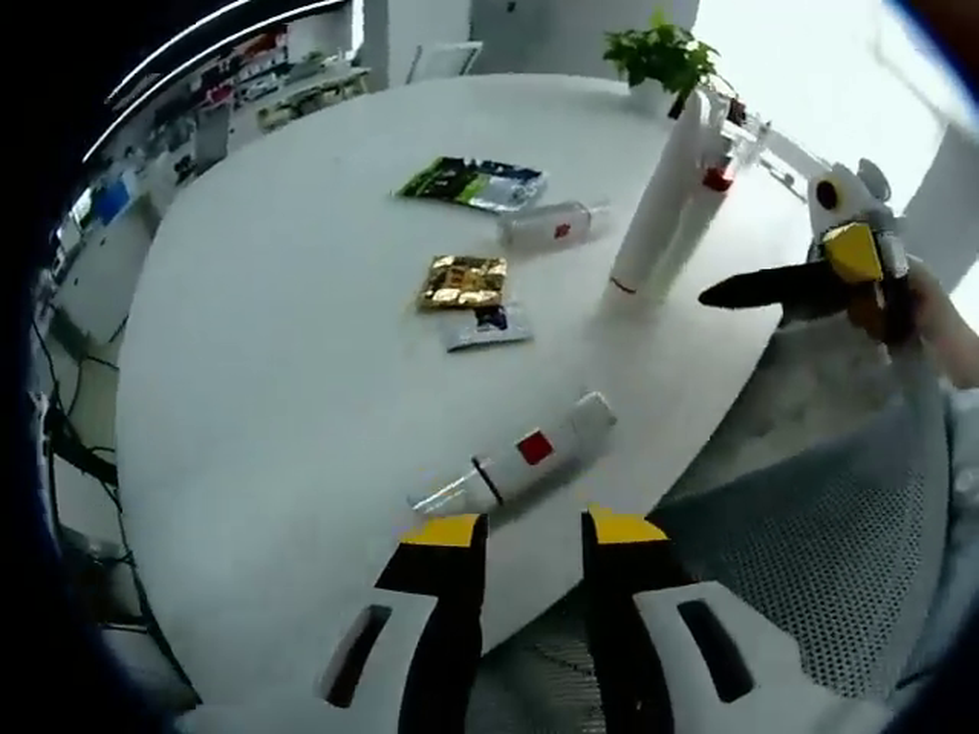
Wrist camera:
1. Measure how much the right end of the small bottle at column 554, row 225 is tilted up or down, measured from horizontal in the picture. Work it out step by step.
Ends: right column 610, row 217; left column 499, row 235
Result: up by 9°
